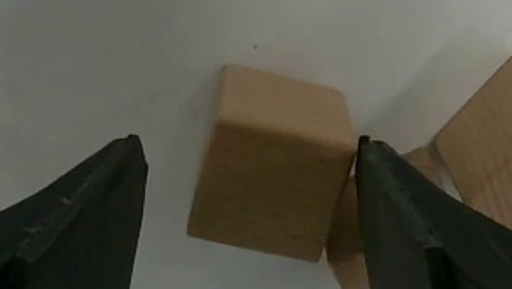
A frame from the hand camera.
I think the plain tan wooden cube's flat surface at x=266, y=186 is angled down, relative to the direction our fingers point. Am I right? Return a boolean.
False
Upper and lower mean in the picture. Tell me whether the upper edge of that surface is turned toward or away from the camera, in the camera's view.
Toward the camera
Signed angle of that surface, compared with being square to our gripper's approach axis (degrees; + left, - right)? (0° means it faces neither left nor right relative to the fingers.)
2
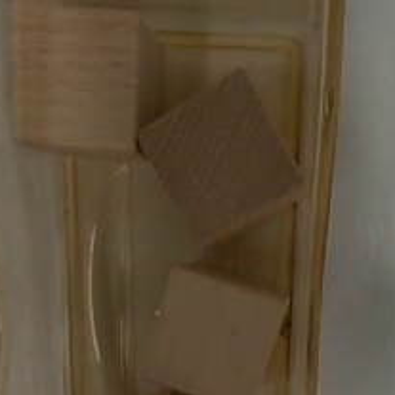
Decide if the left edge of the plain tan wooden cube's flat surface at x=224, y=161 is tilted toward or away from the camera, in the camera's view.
Away from the camera
